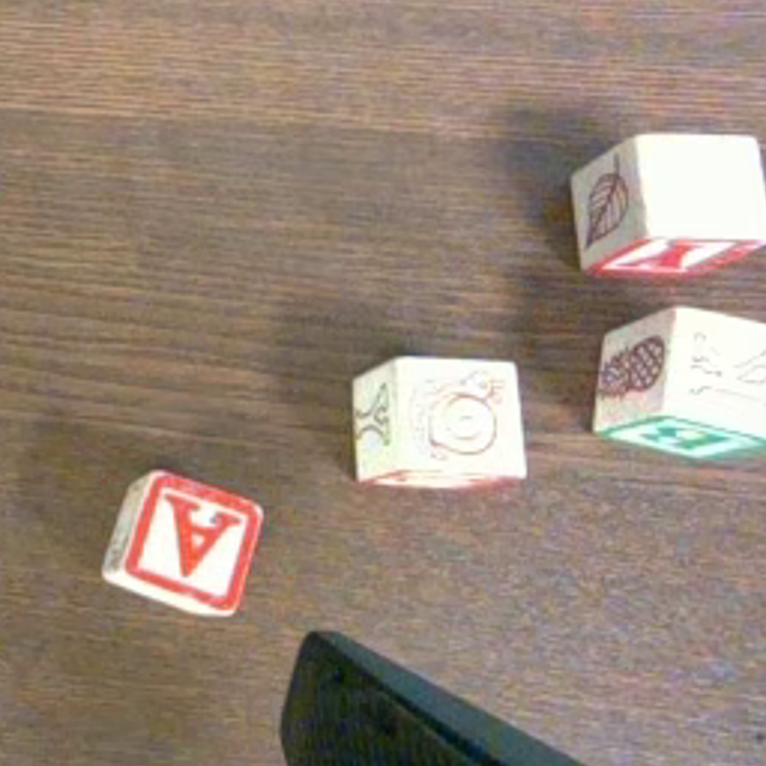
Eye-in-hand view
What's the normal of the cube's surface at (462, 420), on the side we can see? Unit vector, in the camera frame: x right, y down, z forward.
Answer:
[0.37, -0.27, -0.89]
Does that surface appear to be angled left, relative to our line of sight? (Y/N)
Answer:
N
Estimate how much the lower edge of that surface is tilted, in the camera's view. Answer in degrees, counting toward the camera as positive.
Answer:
15
